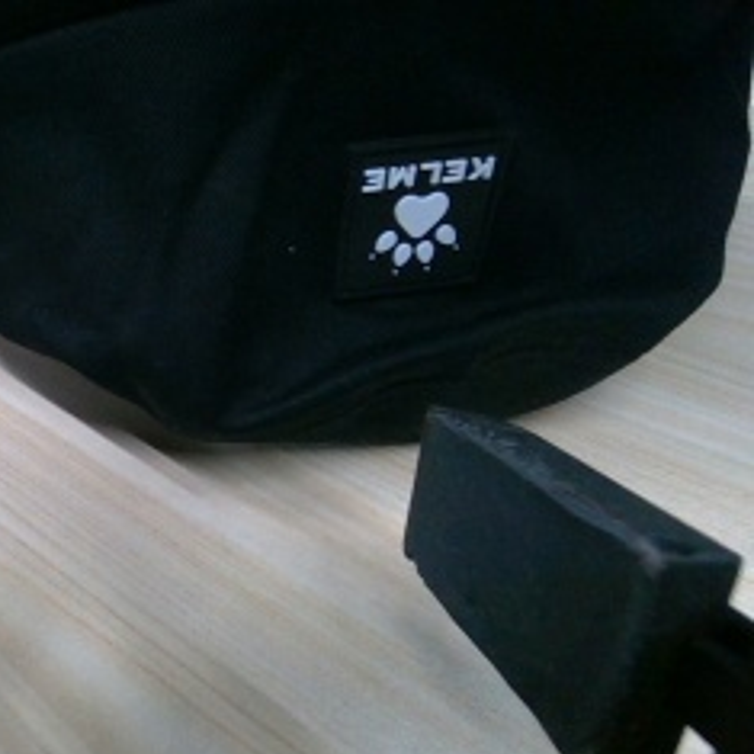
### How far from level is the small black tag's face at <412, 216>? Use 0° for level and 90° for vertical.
76 degrees

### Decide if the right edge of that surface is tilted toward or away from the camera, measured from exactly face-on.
away from the camera

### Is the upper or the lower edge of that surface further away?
the lower edge

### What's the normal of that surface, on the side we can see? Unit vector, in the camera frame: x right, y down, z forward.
x=0.46, y=0.50, z=-0.73

